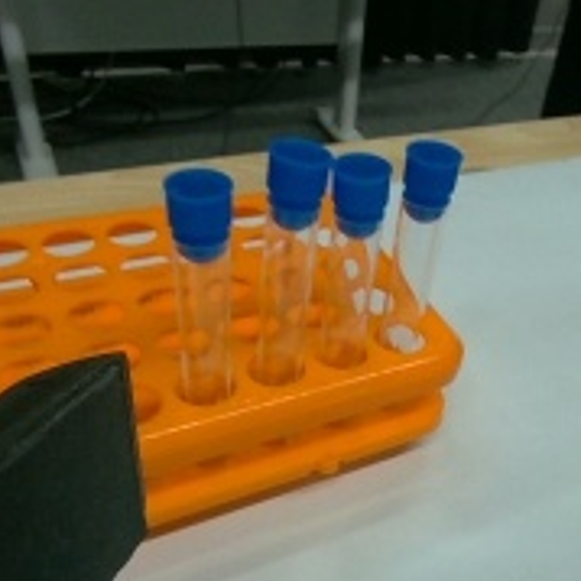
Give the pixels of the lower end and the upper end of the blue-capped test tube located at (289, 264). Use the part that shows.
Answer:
(278, 385) and (300, 138)
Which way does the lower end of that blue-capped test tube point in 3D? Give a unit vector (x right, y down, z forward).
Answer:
x=-0.07, y=0.77, z=0.63
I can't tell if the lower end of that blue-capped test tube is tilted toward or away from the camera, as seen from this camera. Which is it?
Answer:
Away.
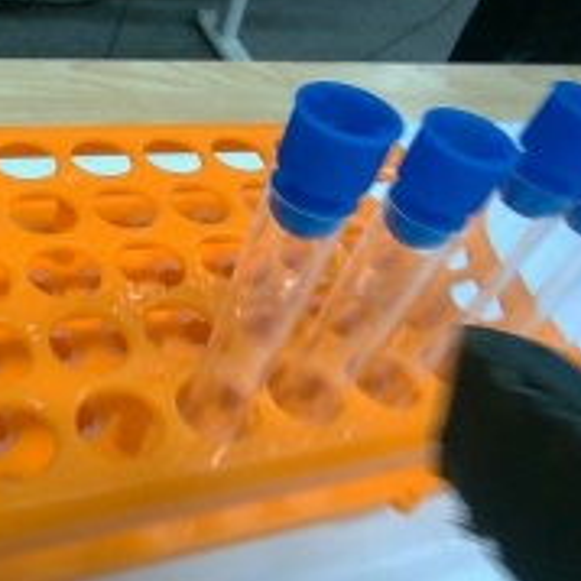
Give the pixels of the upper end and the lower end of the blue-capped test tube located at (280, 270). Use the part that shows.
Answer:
(360, 89) and (206, 436)
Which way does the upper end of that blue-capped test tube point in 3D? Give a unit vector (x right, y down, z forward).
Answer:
x=0.31, y=-0.68, z=-0.67
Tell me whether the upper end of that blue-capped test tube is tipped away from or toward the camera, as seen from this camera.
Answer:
Toward.
